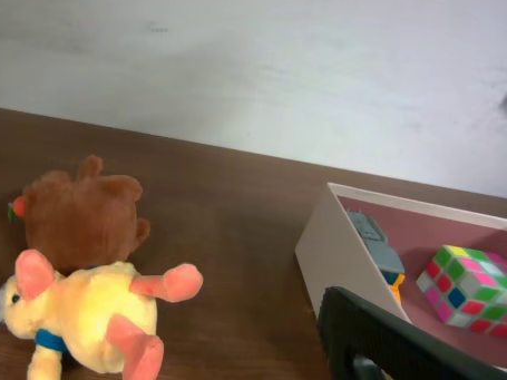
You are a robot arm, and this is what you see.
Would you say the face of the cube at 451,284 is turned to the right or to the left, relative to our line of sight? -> left
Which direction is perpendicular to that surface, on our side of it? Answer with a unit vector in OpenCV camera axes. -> x=-0.95, y=-0.14, z=-0.28
